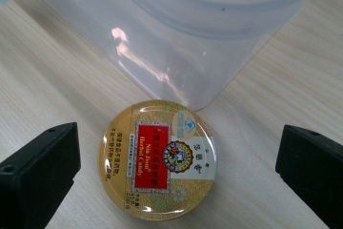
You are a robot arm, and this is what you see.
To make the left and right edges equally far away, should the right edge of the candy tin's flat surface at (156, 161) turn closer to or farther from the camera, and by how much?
turn it closer to the camera by 1 degree
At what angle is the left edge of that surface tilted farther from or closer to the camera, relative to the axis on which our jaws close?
0 degrees
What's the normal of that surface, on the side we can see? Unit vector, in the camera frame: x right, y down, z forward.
[0.08, -0.31, -0.95]
